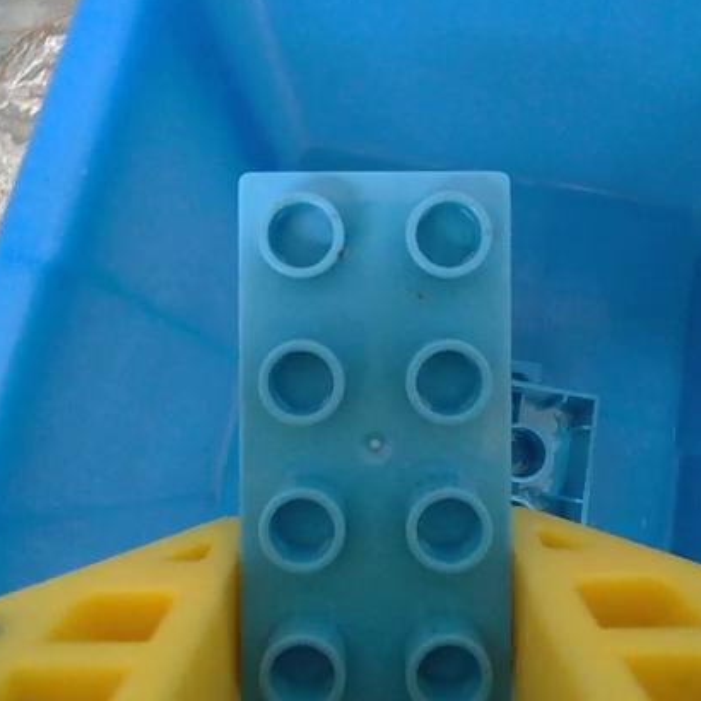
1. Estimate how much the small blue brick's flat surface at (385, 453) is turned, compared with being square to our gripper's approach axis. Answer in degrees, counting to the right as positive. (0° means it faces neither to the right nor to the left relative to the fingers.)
0
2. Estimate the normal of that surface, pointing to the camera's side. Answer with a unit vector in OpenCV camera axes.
x=-0.03, y=0.06, z=-1.00
